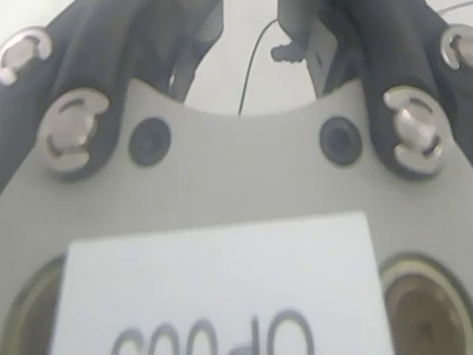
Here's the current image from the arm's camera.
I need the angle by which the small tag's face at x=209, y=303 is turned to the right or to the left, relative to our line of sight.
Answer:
left by 5°
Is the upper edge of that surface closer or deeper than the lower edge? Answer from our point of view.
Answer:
deeper
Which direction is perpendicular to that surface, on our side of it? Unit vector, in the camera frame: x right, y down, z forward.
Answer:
(-0.05, -0.36, -0.93)
